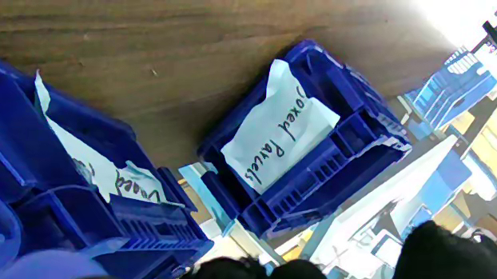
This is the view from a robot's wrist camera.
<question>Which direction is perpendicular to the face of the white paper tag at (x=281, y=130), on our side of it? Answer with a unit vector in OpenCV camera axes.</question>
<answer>[-0.42, 0.12, -0.90]</answer>
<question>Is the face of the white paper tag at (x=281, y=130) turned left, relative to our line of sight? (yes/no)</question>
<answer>yes</answer>
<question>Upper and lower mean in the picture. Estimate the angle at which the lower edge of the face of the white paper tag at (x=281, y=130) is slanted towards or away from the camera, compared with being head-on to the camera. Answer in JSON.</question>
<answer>{"direction": "away", "degrees": 6}</answer>
